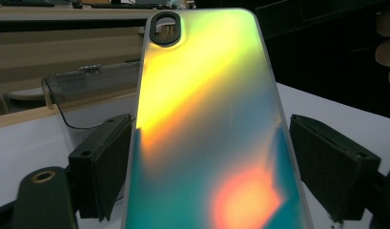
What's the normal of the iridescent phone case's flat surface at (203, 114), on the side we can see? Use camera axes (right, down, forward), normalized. [-0.01, -0.45, -0.89]
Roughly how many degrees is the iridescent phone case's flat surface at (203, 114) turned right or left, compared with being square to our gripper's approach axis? 3° left
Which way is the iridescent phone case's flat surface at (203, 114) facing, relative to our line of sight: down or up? Up
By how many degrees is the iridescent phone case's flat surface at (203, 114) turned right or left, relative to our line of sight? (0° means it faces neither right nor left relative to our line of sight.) 2° right
